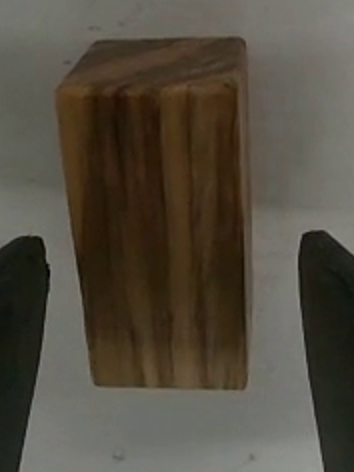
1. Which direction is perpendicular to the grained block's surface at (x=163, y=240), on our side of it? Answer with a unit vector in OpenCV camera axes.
[-0.13, 0.50, -0.86]
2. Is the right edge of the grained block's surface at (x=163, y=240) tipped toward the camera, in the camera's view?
yes
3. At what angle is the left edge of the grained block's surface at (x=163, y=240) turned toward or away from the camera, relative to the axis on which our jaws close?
6 deg away
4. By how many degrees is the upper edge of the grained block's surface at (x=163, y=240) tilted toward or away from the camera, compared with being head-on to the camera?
31 deg toward
